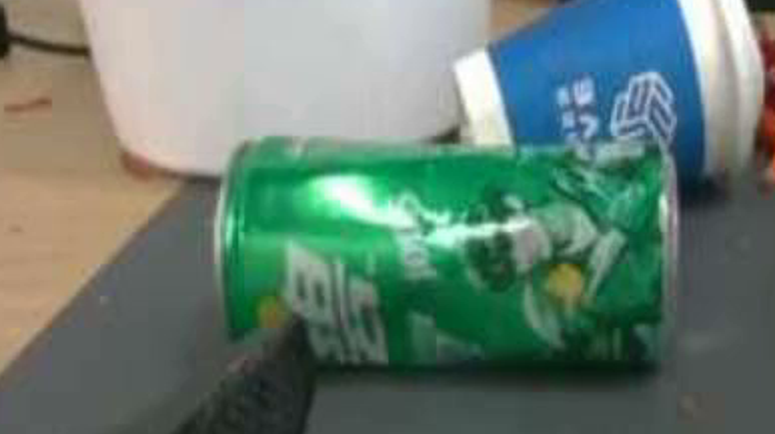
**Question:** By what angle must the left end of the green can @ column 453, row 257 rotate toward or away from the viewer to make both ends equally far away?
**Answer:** turn it toward the viewer by 9°

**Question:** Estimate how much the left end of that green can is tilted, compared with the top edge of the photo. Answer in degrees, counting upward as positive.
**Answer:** 3

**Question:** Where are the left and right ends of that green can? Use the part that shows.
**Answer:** column 214, row 246 and column 675, row 267

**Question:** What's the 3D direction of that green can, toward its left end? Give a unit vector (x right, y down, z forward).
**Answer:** x=-0.97, y=-0.03, z=0.22

